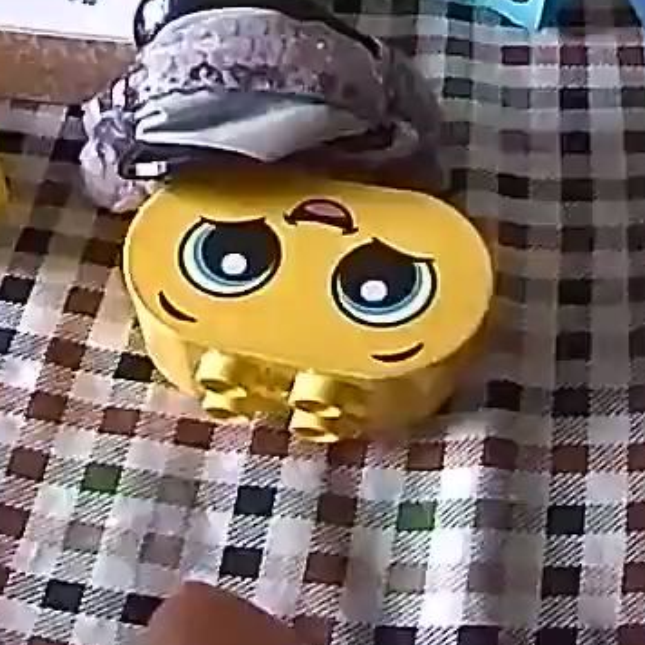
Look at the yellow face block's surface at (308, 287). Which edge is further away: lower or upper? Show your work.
Normal (right, down, forward): (0.01, -0.40, -0.92)
Result: Upper
